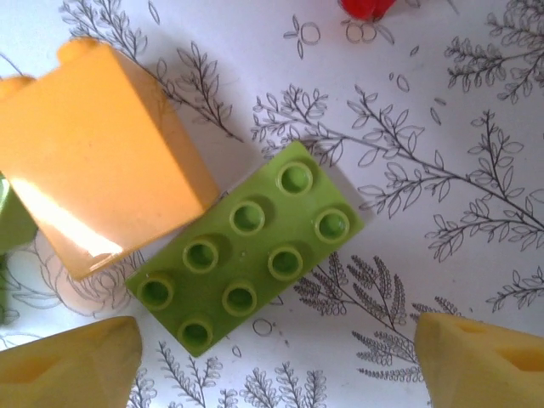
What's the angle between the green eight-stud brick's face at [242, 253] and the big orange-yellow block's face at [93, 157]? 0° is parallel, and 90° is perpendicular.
3 degrees.
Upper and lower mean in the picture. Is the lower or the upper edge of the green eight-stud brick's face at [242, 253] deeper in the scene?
Lower.
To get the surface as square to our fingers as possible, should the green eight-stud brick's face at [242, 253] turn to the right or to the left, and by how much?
Turn it 3 degrees left.
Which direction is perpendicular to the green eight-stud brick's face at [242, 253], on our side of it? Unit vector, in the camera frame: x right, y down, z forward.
(0.04, 0.11, -0.99)
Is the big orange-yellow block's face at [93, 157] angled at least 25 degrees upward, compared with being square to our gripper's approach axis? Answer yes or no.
No.
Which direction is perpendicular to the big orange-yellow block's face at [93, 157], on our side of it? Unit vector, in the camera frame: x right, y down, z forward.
(0.06, 0.16, -0.98)
